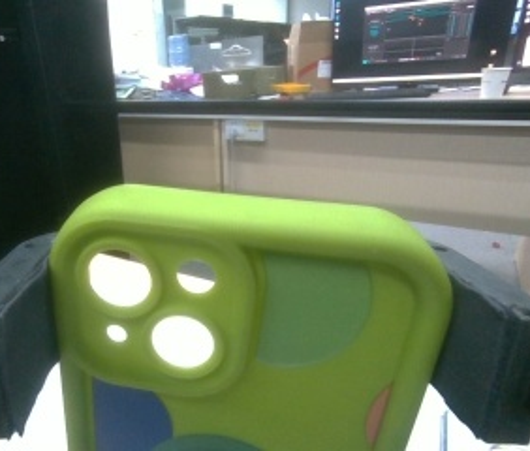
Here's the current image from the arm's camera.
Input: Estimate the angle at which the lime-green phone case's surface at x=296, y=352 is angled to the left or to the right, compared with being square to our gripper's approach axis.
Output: 6 degrees to the left
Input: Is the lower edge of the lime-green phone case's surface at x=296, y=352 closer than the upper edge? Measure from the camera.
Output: Nope
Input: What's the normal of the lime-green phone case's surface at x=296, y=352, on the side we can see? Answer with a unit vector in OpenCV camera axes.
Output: x=0.07, y=0.27, z=-0.96
